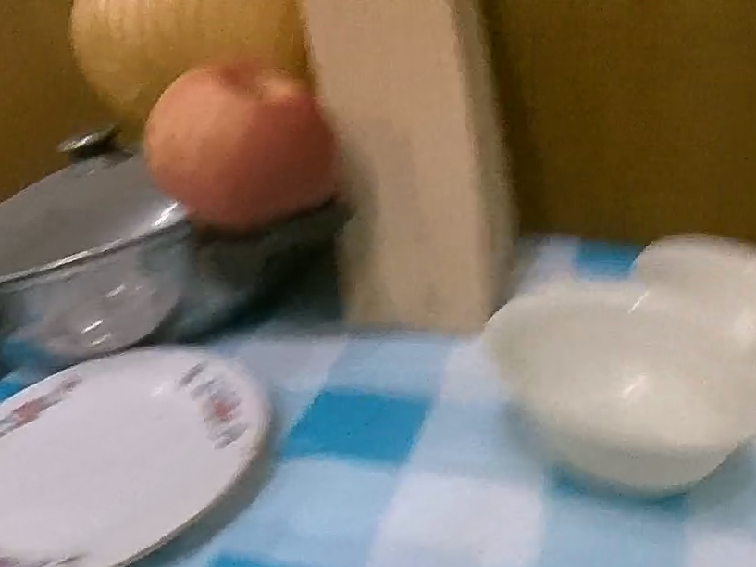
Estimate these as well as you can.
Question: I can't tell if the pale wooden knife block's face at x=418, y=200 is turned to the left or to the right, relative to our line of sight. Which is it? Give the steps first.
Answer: Normal (right, down, forward): (-0.26, 0.20, -0.95)
Result: left

